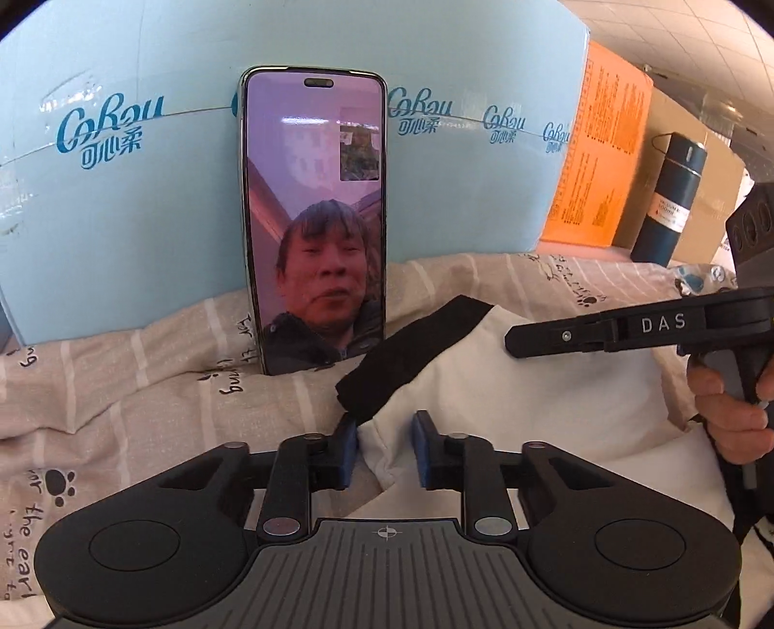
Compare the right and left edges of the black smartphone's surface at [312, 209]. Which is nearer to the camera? Left
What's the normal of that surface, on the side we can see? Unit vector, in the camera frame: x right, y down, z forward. x=0.49, y=0.31, z=-0.81
